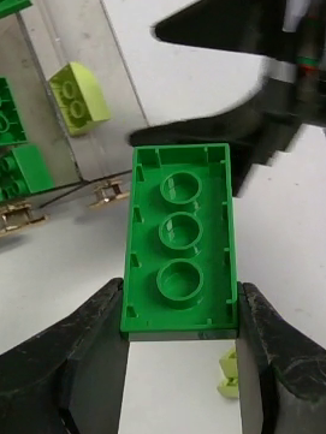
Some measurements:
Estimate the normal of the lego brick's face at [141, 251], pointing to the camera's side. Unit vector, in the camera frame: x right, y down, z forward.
(-0.08, -0.56, -0.83)
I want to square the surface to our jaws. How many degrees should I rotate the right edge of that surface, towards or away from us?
0 degrees
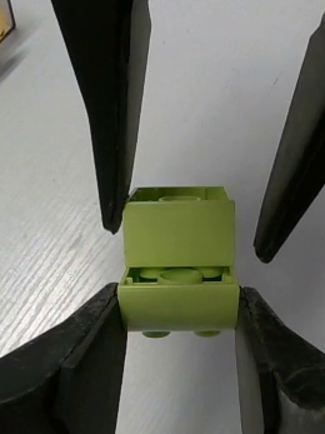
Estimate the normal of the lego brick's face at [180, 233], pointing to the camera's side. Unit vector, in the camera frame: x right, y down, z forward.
(-0.04, 0.15, -0.99)
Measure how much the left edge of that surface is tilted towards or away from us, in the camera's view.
0 degrees
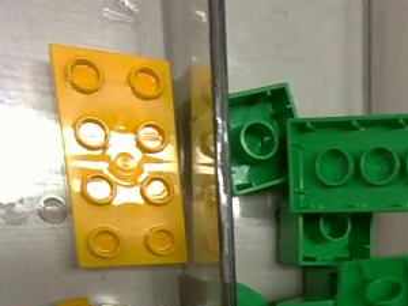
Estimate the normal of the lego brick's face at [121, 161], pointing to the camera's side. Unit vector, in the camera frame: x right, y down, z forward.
(0.21, -0.12, -0.97)
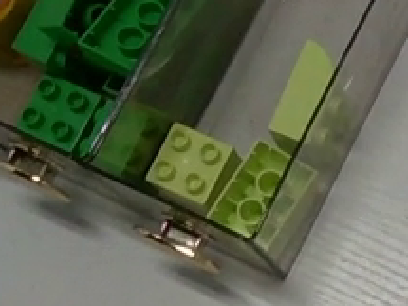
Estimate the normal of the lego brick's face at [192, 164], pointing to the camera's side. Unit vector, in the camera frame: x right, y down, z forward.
(-0.26, -0.39, -0.88)
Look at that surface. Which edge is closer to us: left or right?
Right
